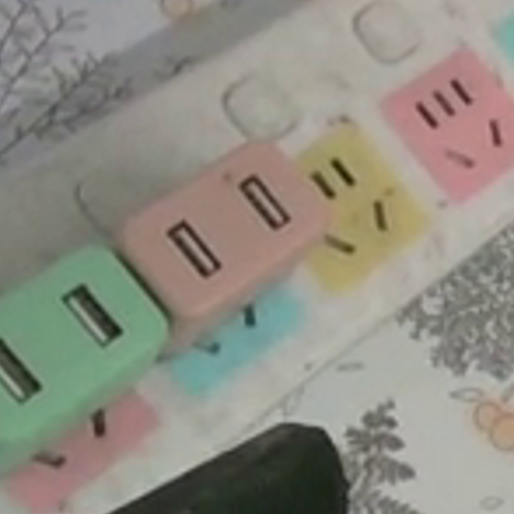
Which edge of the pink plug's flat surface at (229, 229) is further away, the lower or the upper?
upper

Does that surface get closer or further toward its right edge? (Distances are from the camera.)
further

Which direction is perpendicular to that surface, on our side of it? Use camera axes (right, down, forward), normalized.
(0.22, -0.28, -0.94)

